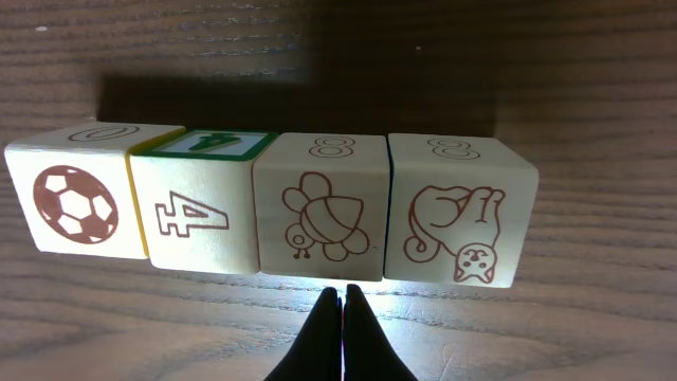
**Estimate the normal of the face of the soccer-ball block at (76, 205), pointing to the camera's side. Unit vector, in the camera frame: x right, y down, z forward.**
(-0.10, 0.36, -0.93)

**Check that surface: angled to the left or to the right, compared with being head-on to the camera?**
Left.

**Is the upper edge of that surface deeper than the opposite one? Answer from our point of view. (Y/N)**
N

